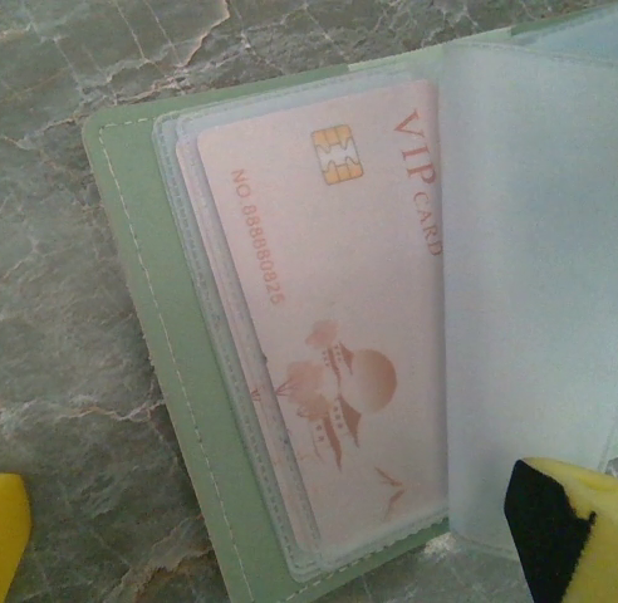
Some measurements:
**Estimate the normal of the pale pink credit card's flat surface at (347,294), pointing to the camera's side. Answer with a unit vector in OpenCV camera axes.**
x=0.33, y=-0.03, z=-0.94

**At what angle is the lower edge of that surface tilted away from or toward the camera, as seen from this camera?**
Toward the camera by 3°.

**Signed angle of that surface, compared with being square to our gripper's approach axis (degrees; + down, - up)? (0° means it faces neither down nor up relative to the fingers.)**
-27

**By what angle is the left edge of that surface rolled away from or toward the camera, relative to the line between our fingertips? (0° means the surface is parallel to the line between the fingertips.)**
Toward the camera by 15°.

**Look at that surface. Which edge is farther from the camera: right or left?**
The right edge.

